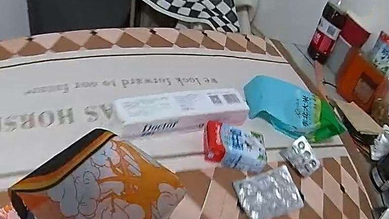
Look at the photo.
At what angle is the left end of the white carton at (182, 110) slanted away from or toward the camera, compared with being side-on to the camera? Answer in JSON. {"direction": "toward", "degrees": 30}
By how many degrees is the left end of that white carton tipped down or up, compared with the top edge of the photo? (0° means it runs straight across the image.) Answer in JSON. {"direction": "down", "degrees": 9}
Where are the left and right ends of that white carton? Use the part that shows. (116, 122) and (247, 102)
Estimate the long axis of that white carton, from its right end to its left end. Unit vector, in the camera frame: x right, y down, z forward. x=-0.85, y=0.15, z=-0.51
